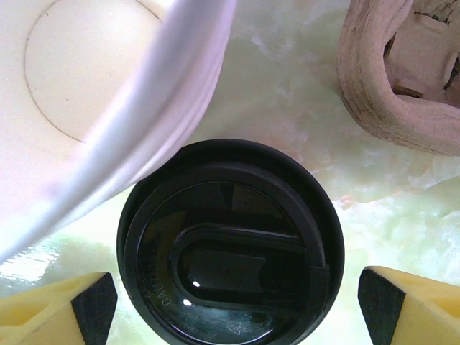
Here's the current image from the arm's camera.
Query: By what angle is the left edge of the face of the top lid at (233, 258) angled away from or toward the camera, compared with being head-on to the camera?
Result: 5° away from the camera
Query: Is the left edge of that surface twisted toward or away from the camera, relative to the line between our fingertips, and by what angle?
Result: 5° away from the camera
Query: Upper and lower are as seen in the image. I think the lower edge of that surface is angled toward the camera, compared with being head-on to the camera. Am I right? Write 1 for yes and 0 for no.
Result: 0
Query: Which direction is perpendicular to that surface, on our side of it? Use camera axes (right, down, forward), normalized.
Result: x=-0.10, y=0.12, z=-0.99
